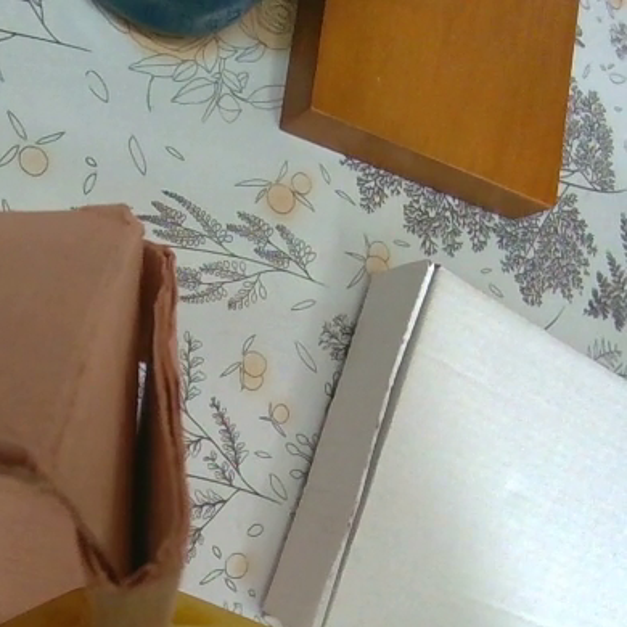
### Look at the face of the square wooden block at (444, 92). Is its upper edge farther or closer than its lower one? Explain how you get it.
Normal (right, down, forward): [0.61, -0.10, -0.79]
Result: farther

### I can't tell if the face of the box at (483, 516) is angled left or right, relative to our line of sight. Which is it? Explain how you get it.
Normal (right, down, forward): [0.61, -0.08, -0.79]
Result: right

